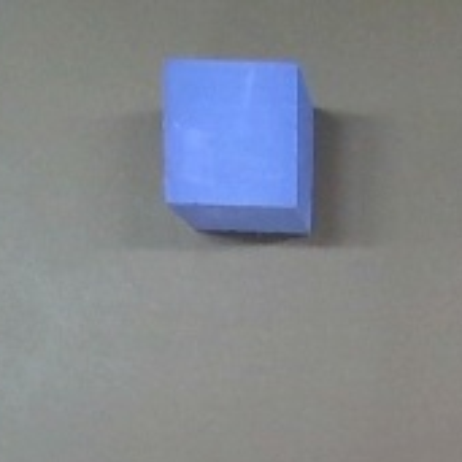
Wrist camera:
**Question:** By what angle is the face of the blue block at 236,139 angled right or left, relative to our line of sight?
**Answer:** left by 8°

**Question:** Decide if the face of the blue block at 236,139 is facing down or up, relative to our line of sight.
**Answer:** up

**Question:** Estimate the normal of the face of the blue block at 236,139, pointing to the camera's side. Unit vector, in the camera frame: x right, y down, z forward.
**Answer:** x=-0.14, y=-0.15, z=-0.98

